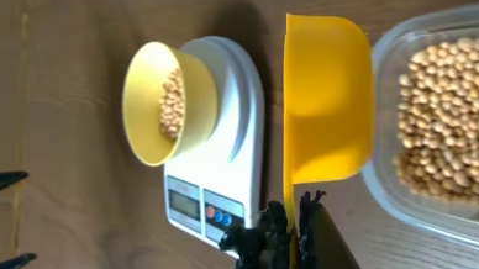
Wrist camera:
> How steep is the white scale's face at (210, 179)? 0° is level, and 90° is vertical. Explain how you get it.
Normal (right, down, forward): x=-0.75, y=0.16, z=-0.64
Up: x=-0.75, y=0.04, z=-0.66
Result: 7 degrees
